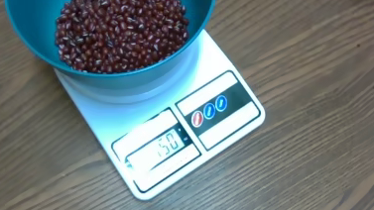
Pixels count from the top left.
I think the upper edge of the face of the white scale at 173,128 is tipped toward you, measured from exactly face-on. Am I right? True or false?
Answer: false
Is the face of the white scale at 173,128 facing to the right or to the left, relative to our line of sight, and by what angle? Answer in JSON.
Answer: {"direction": "right", "degrees": 5}
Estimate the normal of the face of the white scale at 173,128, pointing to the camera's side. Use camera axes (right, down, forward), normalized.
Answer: [0.13, -0.28, -0.95]
